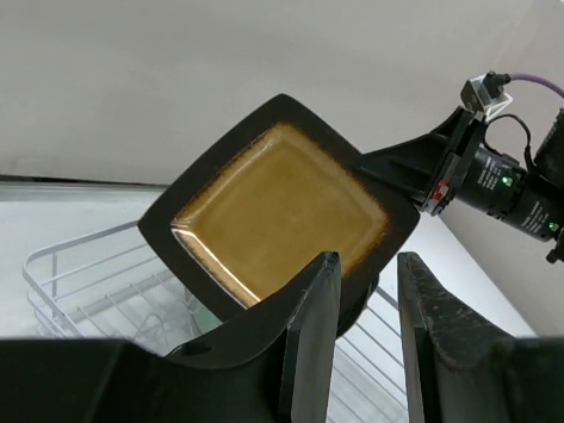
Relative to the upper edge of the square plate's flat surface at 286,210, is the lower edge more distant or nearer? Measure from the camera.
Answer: Nearer.
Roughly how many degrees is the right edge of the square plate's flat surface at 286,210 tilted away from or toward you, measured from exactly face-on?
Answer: Toward by 3°.
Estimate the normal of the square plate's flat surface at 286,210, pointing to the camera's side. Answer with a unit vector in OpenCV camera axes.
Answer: (-0.06, -0.26, -0.96)
